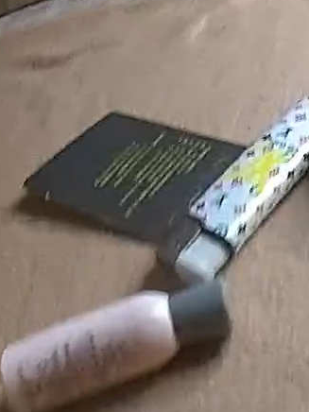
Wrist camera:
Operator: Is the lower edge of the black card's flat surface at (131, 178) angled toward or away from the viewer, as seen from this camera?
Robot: toward
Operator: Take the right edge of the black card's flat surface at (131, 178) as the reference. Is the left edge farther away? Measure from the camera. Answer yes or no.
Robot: yes
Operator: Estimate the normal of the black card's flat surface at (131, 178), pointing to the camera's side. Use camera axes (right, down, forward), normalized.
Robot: [-0.25, -0.68, -0.69]
